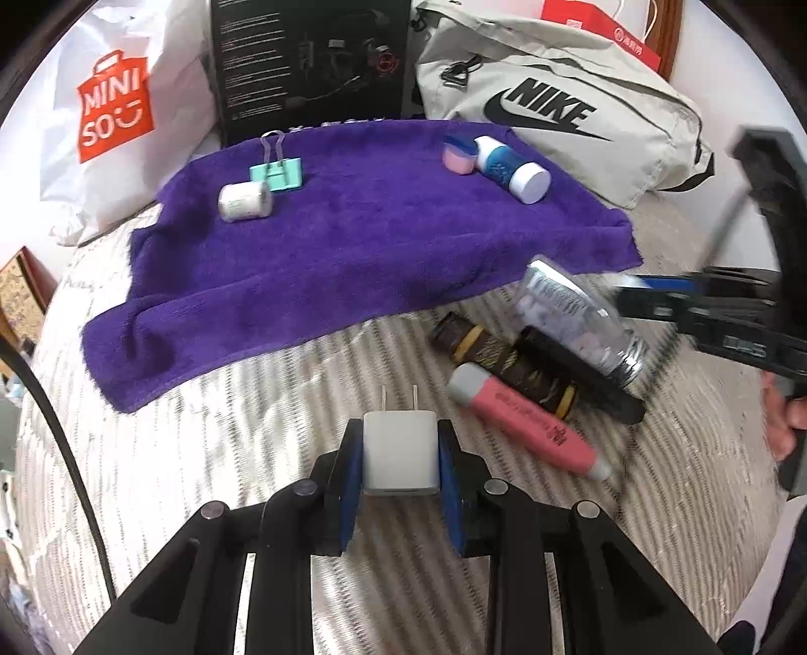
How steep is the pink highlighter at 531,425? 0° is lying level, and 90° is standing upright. 1 degree
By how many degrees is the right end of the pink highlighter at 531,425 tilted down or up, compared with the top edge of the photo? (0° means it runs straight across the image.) Down by 33 degrees
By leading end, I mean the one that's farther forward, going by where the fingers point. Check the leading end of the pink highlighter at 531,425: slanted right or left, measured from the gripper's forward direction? Left
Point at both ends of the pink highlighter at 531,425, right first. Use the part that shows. 609,476 and 452,375
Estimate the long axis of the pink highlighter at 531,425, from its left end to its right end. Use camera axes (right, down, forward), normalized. x=0.81, y=0.50, z=-0.31
